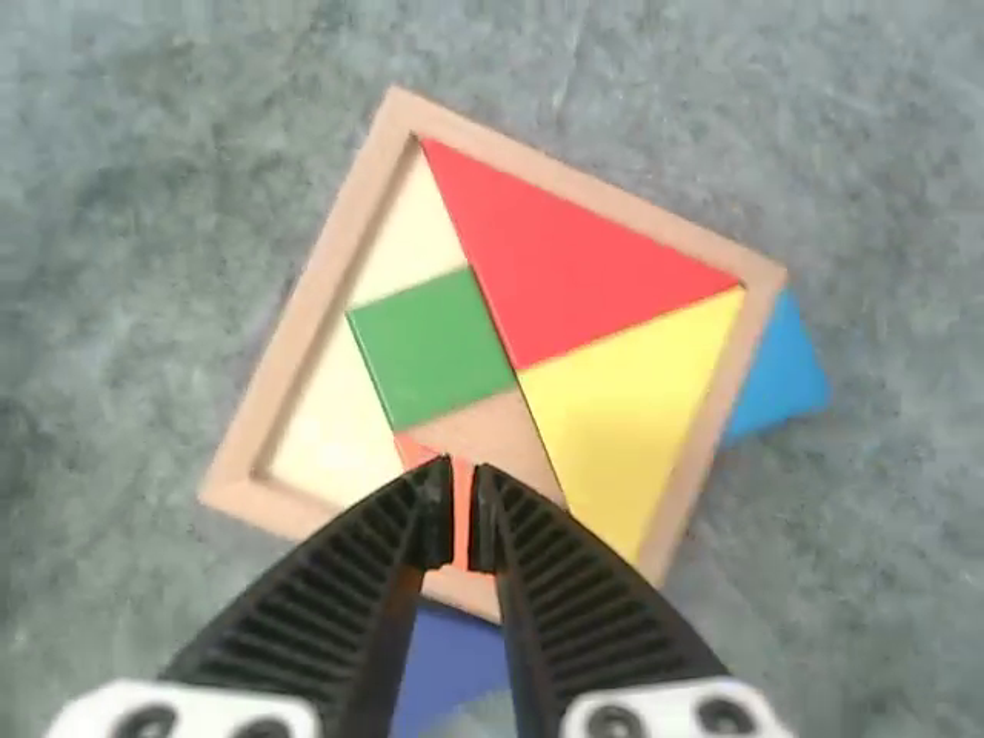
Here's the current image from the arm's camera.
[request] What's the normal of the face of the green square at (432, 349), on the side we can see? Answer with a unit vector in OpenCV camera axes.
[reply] x=0.08, y=-0.07, z=-0.99
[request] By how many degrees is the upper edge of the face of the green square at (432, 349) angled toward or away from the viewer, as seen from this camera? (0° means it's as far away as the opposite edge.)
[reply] away by 6 degrees
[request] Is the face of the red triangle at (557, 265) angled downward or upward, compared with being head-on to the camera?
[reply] up
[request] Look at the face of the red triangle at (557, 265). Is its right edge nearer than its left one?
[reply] no
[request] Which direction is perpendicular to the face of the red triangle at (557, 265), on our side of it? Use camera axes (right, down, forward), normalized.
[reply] x=0.09, y=-0.07, z=-0.99
